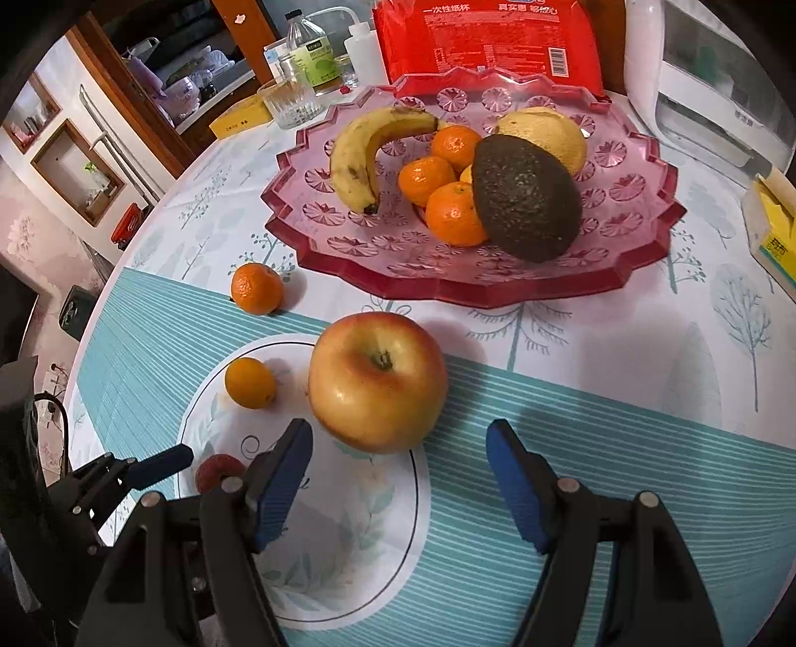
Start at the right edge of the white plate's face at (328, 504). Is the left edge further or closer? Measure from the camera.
further
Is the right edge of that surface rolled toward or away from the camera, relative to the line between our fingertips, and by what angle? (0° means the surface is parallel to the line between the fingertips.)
toward by 13 deg
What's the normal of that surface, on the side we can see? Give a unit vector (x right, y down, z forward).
(-0.23, -0.44, -0.87)
